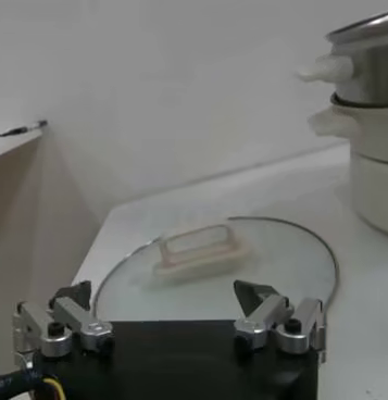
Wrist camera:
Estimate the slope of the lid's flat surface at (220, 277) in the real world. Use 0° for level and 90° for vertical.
1 degree

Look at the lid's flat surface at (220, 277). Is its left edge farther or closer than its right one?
farther

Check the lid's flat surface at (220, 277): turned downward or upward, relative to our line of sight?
up

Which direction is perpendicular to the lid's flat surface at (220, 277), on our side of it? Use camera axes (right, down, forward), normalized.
(-0.26, -0.89, -0.37)

